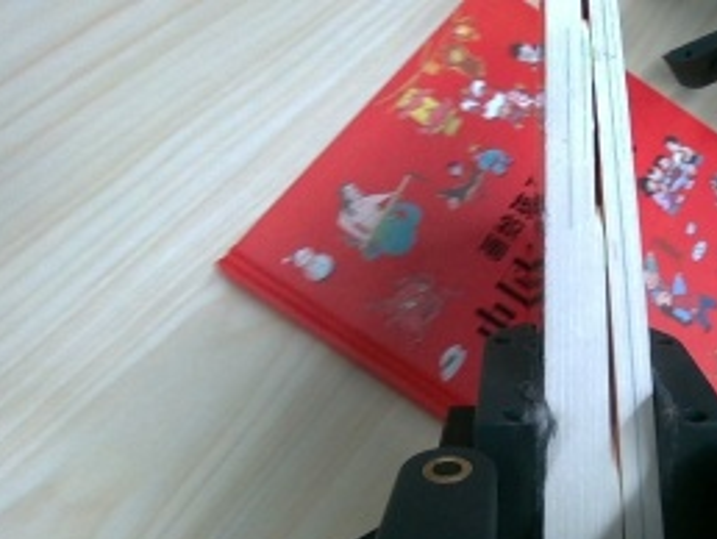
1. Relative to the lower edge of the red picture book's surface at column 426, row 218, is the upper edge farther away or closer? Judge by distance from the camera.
farther away
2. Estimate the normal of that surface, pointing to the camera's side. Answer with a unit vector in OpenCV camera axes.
(-0.03, -0.38, -0.93)
